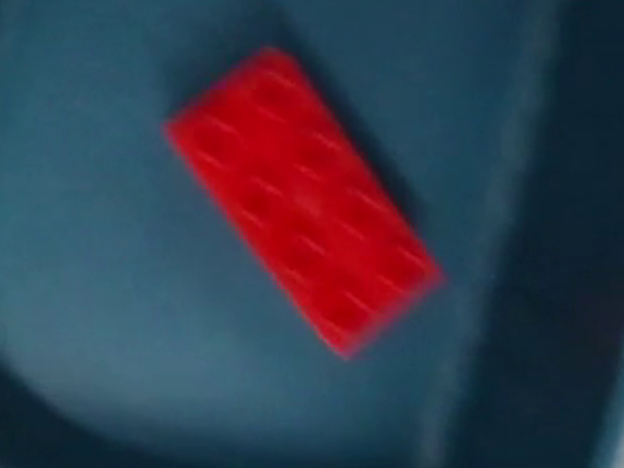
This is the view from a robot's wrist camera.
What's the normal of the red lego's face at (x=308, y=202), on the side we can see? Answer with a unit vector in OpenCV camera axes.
[0.14, 0.12, -0.98]
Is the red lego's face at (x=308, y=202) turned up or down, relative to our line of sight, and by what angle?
5° down.
